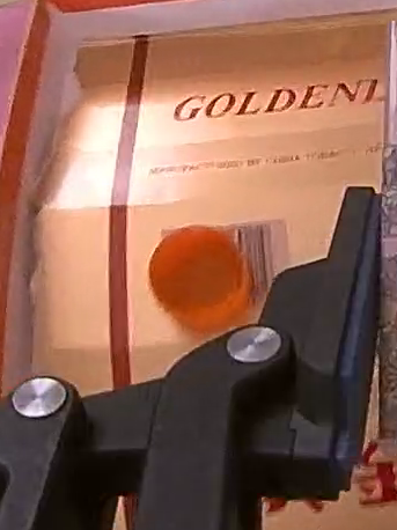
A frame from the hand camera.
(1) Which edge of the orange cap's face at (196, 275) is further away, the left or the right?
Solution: Left.
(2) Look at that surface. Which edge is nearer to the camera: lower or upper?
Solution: Lower.
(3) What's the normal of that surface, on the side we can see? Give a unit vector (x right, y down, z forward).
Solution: x=-0.19, y=-0.23, z=-0.95
